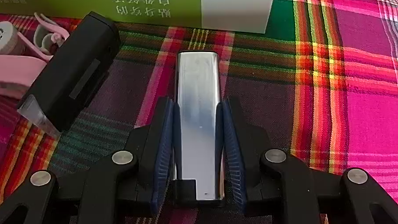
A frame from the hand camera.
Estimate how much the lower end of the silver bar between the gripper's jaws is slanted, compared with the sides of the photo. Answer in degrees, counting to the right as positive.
2

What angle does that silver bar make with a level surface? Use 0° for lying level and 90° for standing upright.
5°

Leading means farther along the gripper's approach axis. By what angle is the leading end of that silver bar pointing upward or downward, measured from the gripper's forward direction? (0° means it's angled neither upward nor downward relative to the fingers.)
42° upward

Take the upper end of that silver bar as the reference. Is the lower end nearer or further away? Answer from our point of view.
nearer

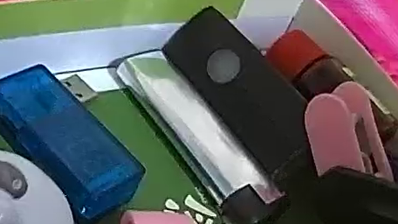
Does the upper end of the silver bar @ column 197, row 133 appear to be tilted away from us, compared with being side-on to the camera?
yes

